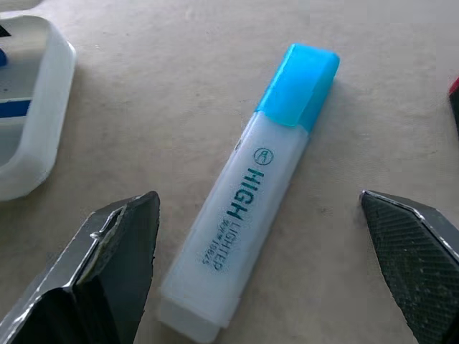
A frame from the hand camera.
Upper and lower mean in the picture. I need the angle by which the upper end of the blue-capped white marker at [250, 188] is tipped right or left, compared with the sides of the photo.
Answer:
26° right
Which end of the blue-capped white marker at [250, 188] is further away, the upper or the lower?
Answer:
upper
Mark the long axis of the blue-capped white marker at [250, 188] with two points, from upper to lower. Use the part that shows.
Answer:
[318, 46] and [181, 333]
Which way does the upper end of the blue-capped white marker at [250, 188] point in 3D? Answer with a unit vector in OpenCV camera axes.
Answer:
(0.43, -0.84, 0.33)
